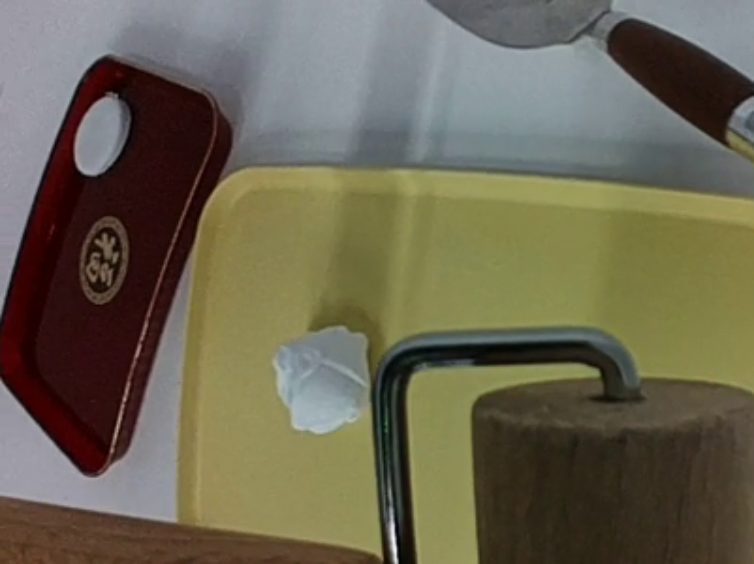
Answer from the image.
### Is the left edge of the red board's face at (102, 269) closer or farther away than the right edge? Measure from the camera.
farther away

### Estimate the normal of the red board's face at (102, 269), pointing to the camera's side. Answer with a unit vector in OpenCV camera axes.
[-0.49, -0.11, -0.87]

